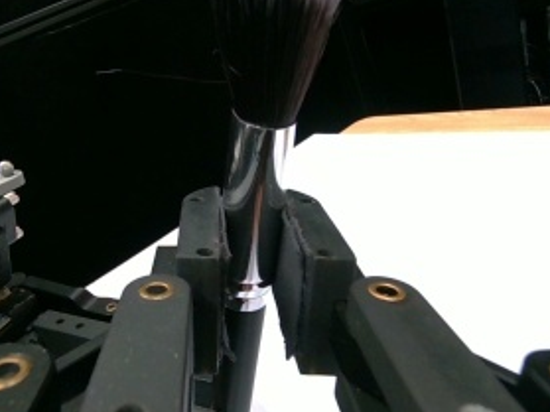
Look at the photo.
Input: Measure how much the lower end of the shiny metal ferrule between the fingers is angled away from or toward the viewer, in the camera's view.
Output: Away from the viewer by 23°
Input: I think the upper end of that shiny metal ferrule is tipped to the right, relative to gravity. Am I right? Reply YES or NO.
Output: YES
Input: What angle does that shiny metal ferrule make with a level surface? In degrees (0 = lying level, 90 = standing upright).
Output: 64°
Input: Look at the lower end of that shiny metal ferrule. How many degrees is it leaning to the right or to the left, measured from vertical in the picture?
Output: To the left by 4°
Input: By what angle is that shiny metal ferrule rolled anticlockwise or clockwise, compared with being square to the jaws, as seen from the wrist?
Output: Clockwise by 1°
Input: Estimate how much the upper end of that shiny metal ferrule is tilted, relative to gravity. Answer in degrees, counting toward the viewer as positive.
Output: 1
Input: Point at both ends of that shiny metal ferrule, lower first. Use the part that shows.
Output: (247, 309) and (262, 114)
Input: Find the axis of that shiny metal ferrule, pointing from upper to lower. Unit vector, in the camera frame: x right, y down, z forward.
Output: (-0.08, 0.93, 0.35)
